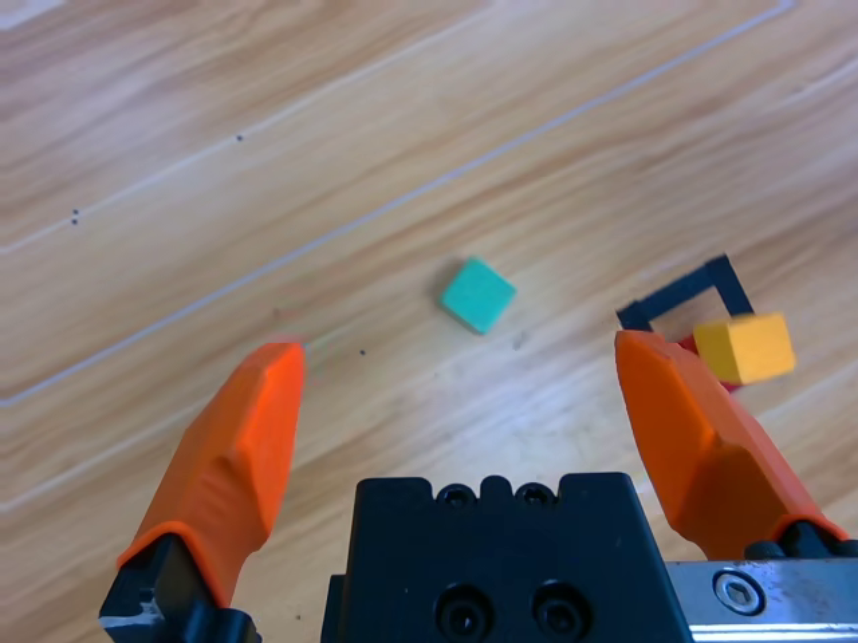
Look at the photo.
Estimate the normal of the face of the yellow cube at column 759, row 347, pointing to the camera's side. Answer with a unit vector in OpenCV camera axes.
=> x=0.06, y=-0.01, z=-1.00
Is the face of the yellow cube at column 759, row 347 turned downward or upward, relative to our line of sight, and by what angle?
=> 2° down.
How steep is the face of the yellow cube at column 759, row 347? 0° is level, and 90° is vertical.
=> 0°.
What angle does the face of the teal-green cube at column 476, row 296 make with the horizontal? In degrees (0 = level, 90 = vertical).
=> 1°.
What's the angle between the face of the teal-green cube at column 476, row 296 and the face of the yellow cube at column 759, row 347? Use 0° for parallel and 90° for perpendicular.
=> 1°.
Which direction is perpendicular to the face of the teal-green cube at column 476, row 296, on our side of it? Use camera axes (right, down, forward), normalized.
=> x=0.06, y=-0.02, z=-1.00
